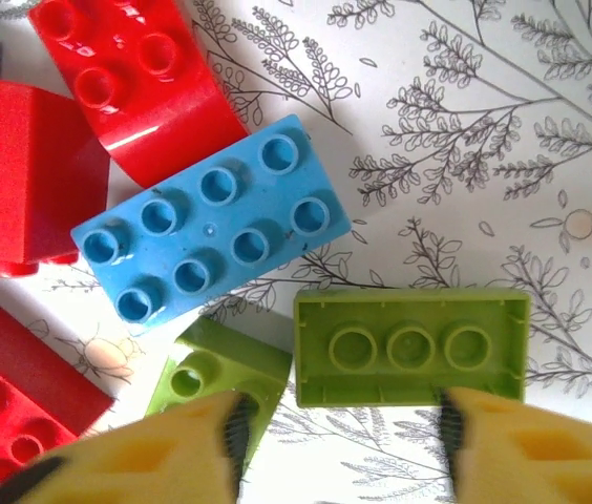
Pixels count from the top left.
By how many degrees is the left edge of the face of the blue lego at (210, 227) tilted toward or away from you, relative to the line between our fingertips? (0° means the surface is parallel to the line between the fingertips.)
toward me by 1°
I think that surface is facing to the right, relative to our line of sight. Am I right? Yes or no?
no
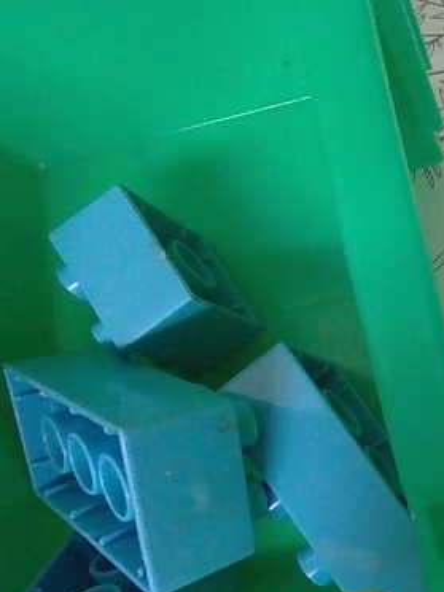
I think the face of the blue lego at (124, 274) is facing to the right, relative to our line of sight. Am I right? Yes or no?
no
